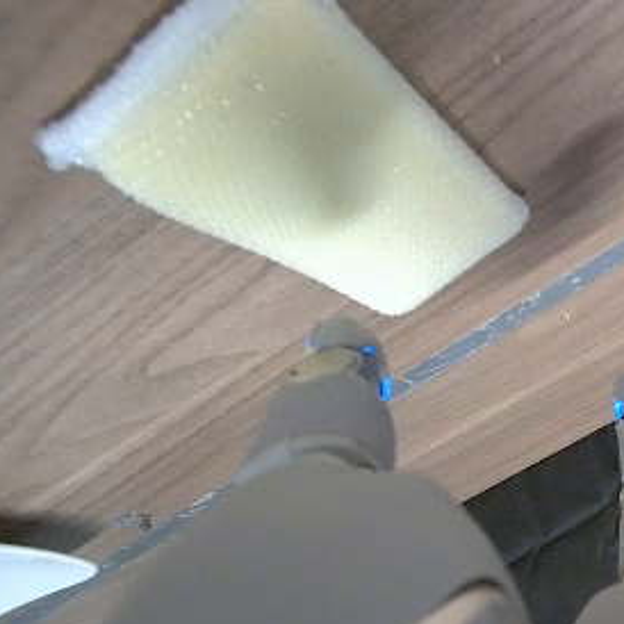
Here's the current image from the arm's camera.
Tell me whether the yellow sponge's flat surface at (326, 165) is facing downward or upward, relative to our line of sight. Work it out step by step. Normal (right, down, forward): [0.17, 0.76, -0.63]
Result: down
